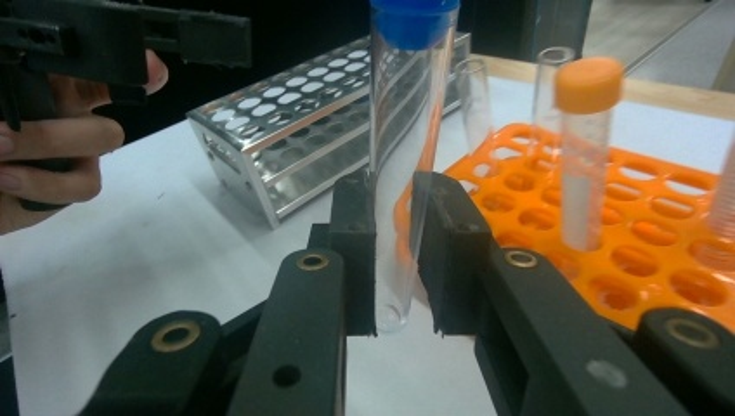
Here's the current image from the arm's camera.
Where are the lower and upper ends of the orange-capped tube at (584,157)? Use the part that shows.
(579,250) and (589,58)
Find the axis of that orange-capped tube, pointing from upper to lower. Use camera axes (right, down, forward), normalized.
(0.32, 0.71, 0.63)
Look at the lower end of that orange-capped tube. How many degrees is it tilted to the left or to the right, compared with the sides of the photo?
3 deg to the left
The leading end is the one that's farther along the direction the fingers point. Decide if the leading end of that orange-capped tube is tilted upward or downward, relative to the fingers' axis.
downward
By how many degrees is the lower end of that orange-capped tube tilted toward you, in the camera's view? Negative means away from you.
-40
